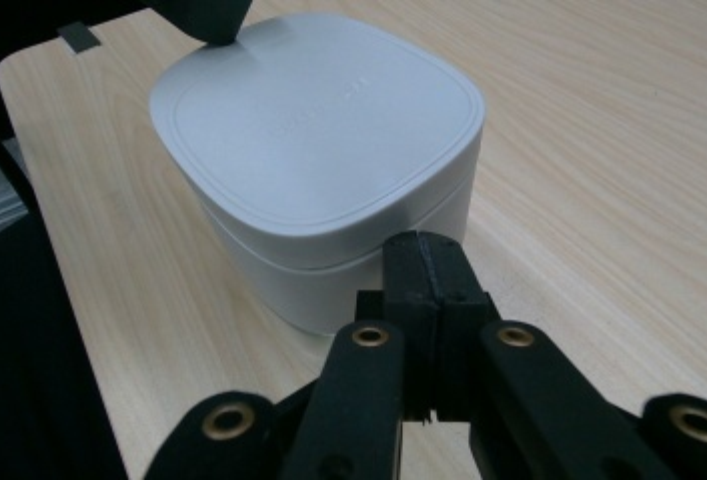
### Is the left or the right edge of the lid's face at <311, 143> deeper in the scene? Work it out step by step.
Normal (right, down, forward): [-0.07, -0.54, -0.84]
Result: left

